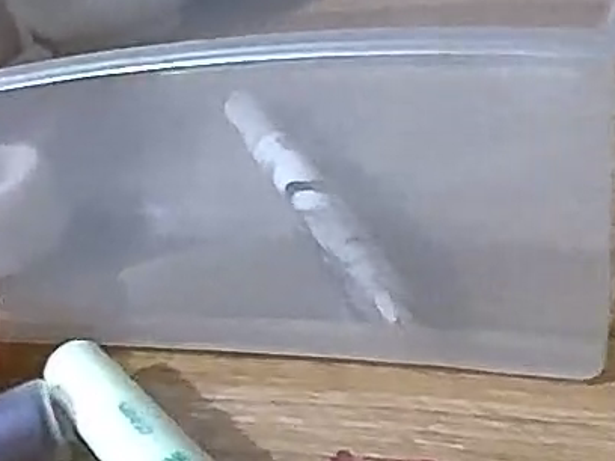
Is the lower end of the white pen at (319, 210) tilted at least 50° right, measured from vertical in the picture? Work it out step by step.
Ends: lower (407, 327); upper (231, 93)
Result: no
